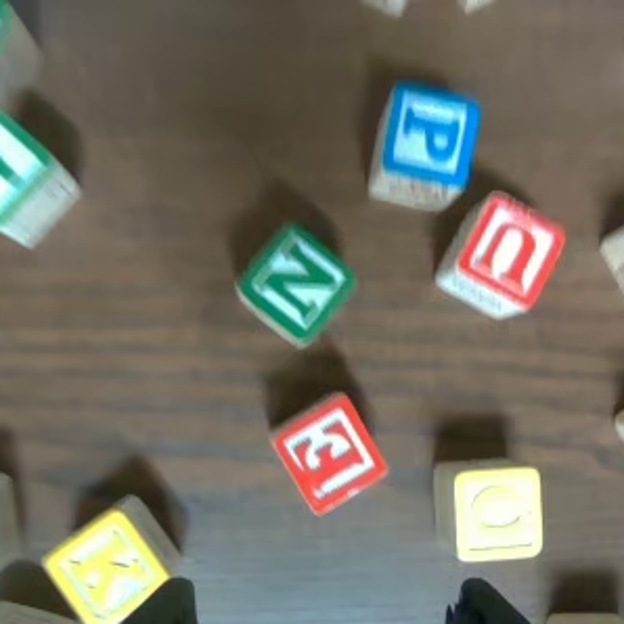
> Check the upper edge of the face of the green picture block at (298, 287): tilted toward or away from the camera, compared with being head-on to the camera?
Away.
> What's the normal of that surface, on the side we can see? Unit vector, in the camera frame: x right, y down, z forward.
x=0.07, y=-0.11, z=-0.99
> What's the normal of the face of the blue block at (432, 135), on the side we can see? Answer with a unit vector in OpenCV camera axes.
x=0.06, y=-0.11, z=-0.99
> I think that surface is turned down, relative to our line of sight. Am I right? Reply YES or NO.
NO
